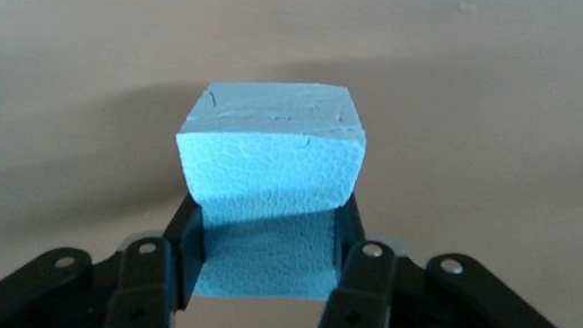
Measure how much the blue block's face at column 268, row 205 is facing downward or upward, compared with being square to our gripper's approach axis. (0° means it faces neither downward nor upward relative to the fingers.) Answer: downward by 12°
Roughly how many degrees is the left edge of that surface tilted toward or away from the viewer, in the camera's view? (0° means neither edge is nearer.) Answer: away from the viewer by 5°
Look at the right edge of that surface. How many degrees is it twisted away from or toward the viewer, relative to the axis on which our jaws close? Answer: 0°
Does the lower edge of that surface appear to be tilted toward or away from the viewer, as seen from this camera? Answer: away from the viewer
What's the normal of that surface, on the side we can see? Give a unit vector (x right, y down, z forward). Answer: [-0.02, 0.49, -0.87]
